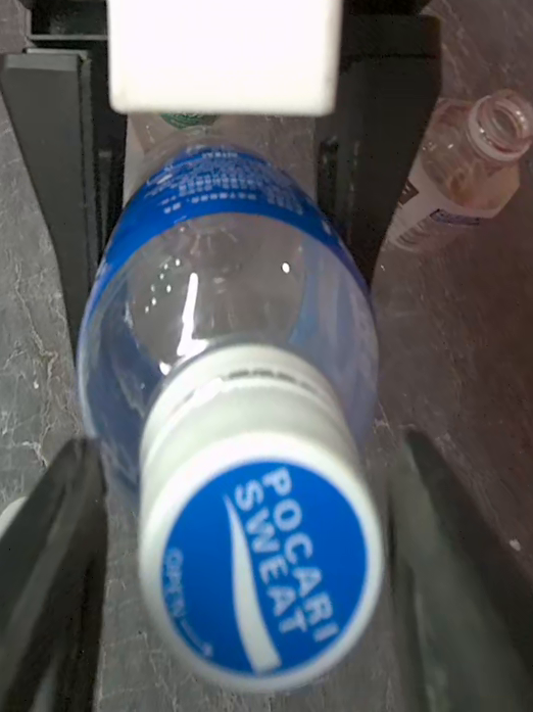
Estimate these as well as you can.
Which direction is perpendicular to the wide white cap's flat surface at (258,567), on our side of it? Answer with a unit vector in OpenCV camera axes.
x=0.08, y=0.39, z=-0.92

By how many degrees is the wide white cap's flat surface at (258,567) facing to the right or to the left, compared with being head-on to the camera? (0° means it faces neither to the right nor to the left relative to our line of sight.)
to the right by 5 deg

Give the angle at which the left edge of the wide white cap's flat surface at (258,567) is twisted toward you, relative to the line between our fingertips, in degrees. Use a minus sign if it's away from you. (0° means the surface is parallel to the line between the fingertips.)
3

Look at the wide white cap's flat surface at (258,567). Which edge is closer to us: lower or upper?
the upper edge

